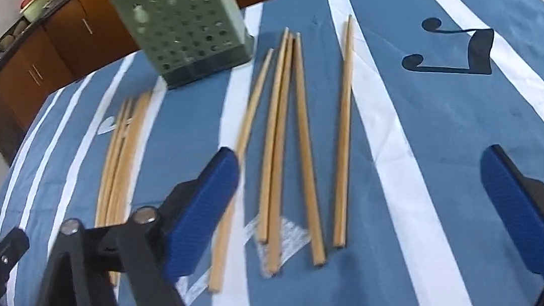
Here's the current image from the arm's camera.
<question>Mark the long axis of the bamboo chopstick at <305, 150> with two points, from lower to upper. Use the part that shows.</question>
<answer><320, 265> and <297, 33></answer>
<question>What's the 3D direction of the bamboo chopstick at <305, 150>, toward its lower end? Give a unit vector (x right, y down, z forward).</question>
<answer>x=-0.01, y=0.79, z=-0.61</answer>
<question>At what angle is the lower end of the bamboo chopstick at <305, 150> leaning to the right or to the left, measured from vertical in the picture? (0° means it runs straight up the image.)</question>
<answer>6° to the right</answer>
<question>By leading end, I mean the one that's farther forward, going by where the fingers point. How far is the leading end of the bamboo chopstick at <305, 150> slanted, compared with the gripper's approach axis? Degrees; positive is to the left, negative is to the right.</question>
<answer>12</answer>
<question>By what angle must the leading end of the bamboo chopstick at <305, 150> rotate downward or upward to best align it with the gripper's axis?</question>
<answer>Turn it 23° downward</answer>
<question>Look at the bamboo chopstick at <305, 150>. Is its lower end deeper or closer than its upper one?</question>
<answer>Closer</answer>
